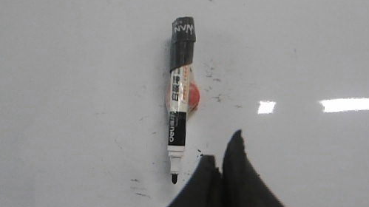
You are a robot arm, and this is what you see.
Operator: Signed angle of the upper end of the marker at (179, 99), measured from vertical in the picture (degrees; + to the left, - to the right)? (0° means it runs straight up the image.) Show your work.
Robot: Ends: upper (183, 16); lower (174, 183)
Result: -3
